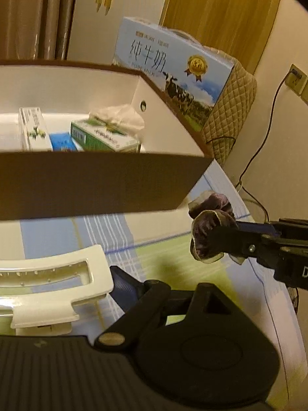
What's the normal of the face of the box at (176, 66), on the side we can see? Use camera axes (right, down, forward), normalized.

(-0.41, 0.54, -0.73)

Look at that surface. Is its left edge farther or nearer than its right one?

Farther.

